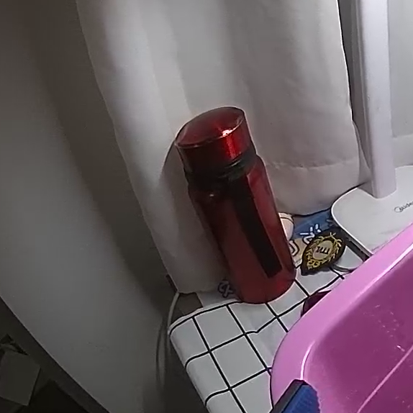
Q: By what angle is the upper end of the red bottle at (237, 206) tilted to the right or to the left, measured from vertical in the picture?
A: to the left by 21°
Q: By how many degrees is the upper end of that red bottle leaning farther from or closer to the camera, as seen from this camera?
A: closer to the camera by 29°
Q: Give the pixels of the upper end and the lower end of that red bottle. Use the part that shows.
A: (204, 113) and (276, 297)
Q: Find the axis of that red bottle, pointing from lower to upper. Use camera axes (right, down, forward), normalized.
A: [-0.38, -0.81, -0.44]
